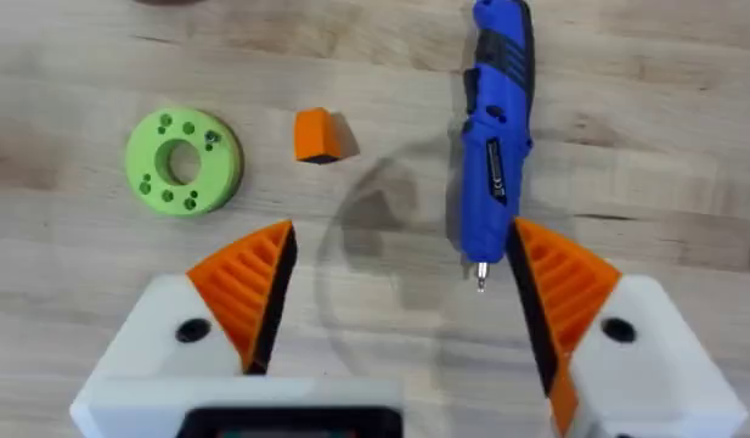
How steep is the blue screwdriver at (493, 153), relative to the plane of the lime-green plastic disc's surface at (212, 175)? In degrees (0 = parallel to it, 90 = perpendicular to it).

3 deg

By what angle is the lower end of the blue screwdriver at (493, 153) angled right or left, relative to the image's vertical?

6 deg left

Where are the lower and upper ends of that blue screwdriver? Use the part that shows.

(477, 292) and (510, 0)

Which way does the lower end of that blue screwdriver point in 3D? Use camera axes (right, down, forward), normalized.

(-0.10, 0.99, 0.05)

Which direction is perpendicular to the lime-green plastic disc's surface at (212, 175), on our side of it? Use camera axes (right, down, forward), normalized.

(-0.06, 0.09, -0.99)

